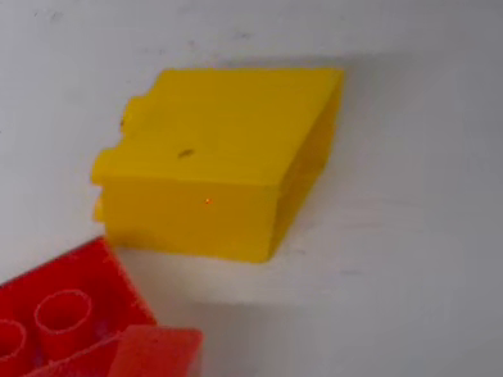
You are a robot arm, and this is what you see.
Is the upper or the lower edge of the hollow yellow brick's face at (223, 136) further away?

The upper edge.

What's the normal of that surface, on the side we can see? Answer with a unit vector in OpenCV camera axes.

(-0.05, -0.60, -0.80)

